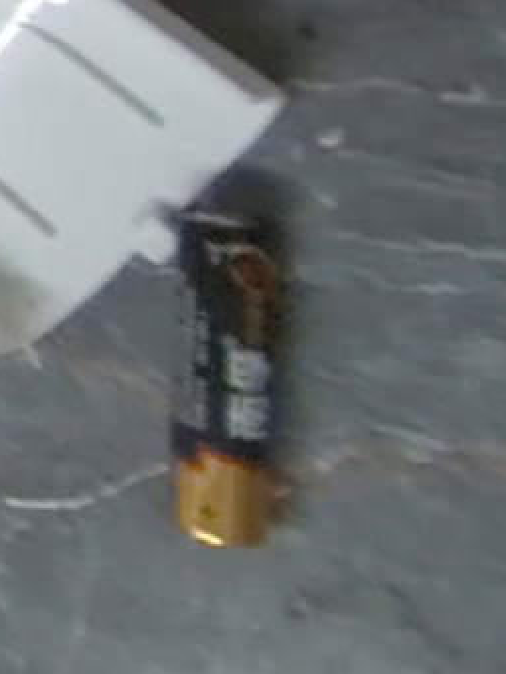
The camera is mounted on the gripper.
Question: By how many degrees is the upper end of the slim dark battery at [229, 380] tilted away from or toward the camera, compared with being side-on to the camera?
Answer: 13 degrees toward the camera

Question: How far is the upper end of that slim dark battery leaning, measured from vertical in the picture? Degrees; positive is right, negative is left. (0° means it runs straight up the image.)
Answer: 2

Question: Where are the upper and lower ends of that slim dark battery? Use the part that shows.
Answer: [236, 216] and [222, 548]

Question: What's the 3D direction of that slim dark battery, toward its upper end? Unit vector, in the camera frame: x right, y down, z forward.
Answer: [0.10, -0.97, -0.21]

